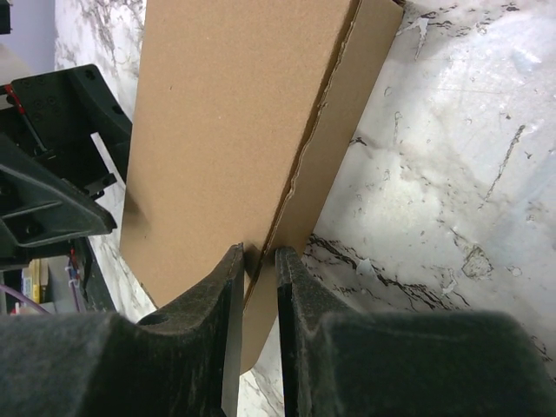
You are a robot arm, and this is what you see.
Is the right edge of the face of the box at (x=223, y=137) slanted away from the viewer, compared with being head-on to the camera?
No
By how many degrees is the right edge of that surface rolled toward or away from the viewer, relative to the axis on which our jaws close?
Toward by 45 degrees
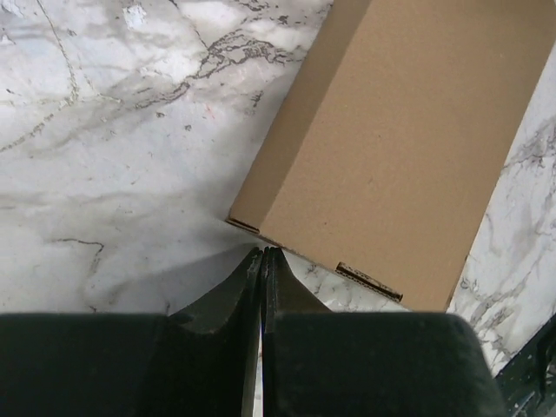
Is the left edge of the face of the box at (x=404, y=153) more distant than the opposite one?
No
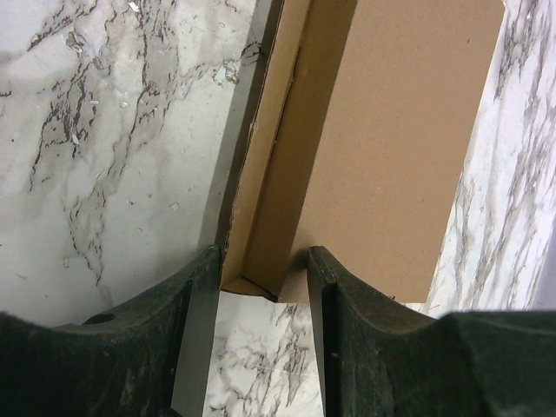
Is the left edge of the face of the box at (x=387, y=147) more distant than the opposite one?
No
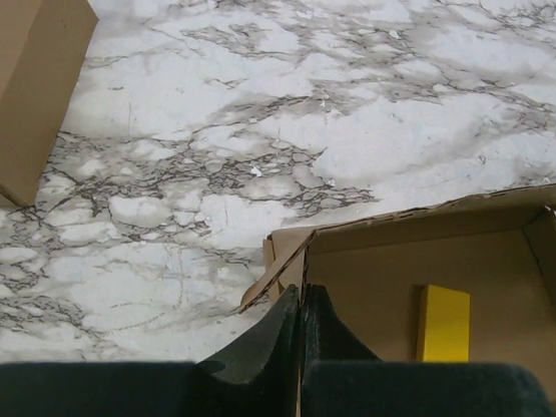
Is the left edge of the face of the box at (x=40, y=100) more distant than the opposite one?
No
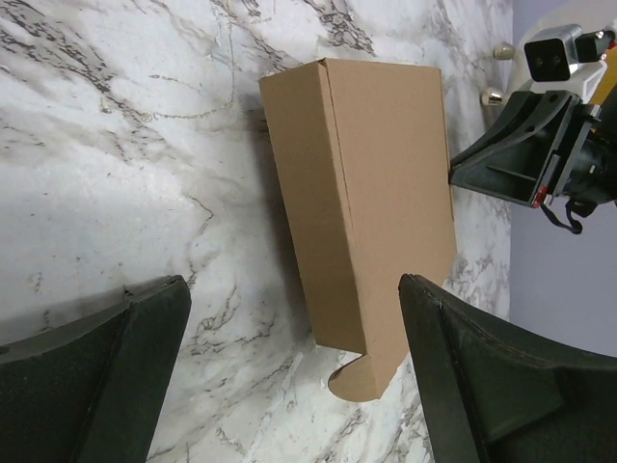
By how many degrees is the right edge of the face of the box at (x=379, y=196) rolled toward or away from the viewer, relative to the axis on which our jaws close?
Away by 57 degrees
